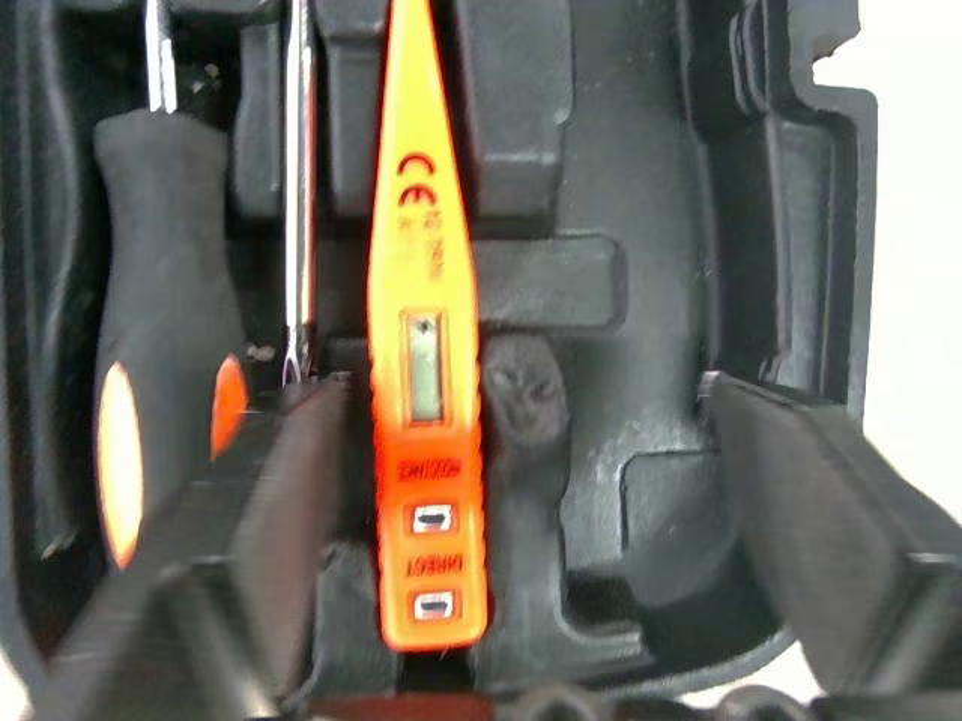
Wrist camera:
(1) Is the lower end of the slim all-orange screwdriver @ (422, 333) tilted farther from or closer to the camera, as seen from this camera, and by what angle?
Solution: 5 deg closer
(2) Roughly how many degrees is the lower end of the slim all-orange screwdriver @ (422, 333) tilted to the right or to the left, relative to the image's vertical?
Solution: 2 deg right
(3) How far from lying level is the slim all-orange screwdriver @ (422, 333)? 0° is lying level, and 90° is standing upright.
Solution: 3 deg
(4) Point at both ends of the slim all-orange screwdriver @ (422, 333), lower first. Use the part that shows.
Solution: (433, 649) and (413, 0)
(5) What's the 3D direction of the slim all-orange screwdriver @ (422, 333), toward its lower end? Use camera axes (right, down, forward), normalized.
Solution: [0.03, 1.00, -0.01]
